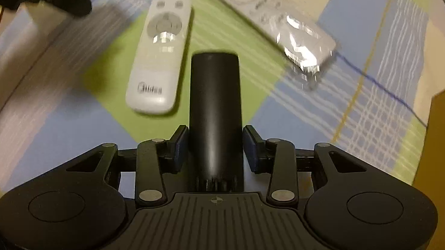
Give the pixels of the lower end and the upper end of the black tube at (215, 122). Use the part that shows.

(219, 192) and (212, 52)

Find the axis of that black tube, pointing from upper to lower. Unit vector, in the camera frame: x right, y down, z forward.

x=0.06, y=0.98, z=-0.19

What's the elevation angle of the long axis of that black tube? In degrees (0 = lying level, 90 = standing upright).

1°

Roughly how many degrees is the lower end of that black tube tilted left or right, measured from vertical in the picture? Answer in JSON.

{"direction": "right", "degrees": 3}

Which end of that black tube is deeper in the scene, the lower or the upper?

the upper end

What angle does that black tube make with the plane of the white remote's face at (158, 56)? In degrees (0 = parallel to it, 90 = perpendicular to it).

0°

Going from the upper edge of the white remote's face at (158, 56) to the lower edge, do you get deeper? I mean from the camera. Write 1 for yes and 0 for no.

0

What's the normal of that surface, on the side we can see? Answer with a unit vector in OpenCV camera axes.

x=0.04, y=-0.19, z=-0.98

